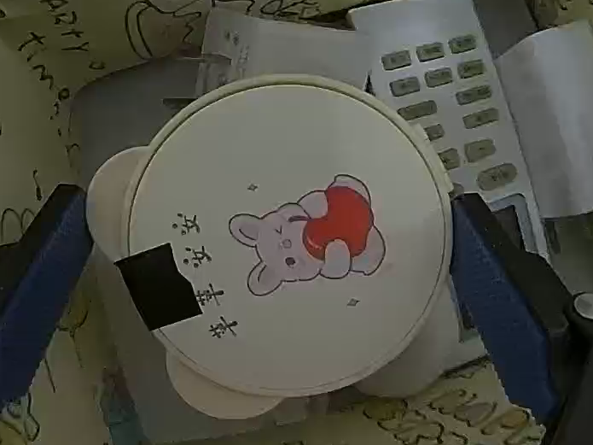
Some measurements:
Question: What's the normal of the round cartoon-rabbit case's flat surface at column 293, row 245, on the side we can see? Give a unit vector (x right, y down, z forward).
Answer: (0.05, 0.06, -1.00)

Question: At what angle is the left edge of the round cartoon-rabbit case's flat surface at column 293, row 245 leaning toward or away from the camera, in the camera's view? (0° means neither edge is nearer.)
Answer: toward by 2 deg

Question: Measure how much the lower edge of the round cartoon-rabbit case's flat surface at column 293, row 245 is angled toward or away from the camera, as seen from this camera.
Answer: away by 6 deg

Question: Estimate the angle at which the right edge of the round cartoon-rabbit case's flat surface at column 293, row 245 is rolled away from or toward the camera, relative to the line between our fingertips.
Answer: toward by 2 deg

